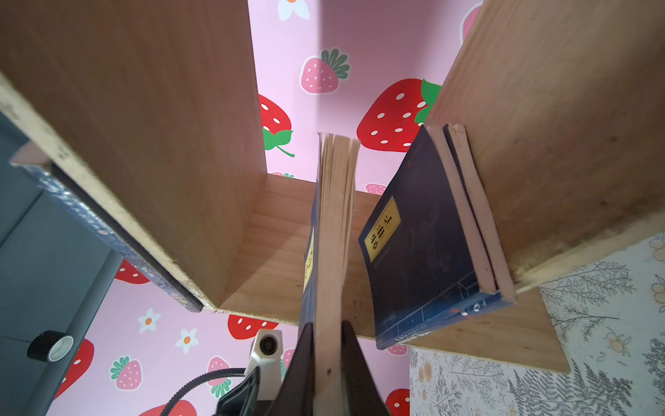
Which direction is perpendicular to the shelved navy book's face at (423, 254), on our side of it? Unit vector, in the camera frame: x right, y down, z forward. x=-0.99, y=-0.09, z=-0.14
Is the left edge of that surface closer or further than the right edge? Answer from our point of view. Further
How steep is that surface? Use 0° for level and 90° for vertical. 8 deg
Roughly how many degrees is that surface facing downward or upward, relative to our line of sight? 3 deg up
